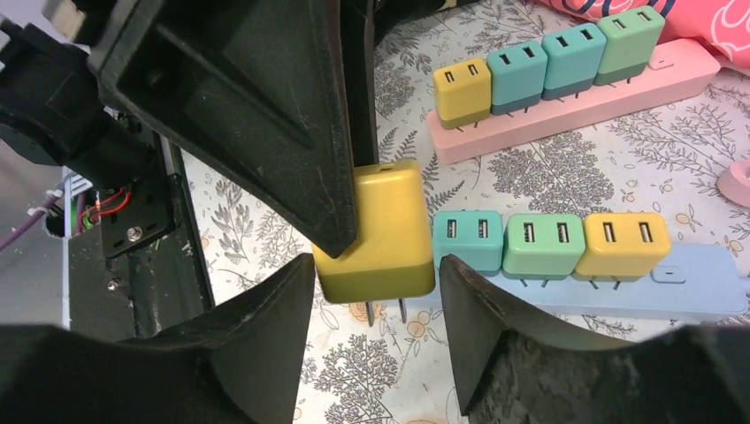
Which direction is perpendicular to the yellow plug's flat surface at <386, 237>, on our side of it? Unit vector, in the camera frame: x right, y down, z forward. [-0.09, 0.32, -0.94]
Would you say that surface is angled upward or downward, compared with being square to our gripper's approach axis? Upward.
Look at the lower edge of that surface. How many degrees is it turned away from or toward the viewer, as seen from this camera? Away from the viewer by 23 degrees.
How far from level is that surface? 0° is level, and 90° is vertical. 48 degrees.
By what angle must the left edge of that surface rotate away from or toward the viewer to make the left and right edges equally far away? Turn it toward the viewer by 4 degrees.
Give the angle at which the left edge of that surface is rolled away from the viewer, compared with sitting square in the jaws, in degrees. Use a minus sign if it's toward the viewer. 4
